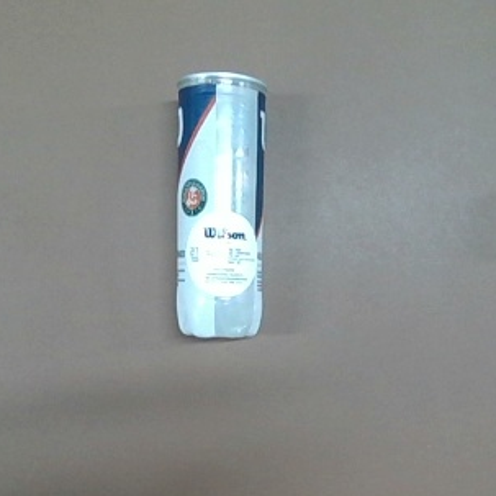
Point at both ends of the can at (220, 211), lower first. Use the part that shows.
(220, 338) and (220, 72)

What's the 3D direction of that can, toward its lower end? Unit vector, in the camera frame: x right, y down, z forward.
(-0.01, 1.00, -0.08)

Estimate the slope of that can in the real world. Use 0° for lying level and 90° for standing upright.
2°

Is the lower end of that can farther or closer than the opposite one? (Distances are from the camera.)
Closer

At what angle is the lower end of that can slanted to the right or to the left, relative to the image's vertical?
0°

